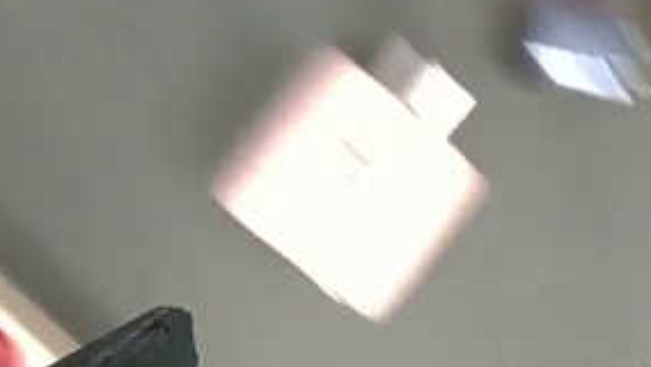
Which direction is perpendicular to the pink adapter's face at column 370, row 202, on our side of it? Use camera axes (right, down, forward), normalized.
(0.21, 0.12, -0.97)
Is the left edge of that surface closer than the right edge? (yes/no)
yes
